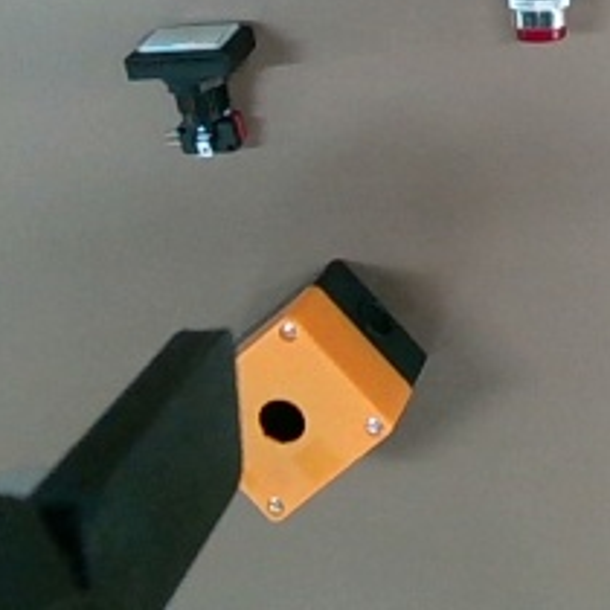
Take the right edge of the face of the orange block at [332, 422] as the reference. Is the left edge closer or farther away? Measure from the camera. Farther away.
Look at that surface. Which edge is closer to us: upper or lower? The upper edge.
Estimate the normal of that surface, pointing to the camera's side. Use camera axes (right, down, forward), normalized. [-0.35, 0.42, -0.84]
